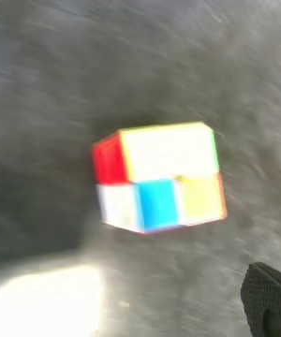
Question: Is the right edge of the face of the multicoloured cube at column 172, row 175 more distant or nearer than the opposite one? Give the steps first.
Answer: Normal (right, down, forward): (0.42, -0.09, -0.90)
Result: More distant.

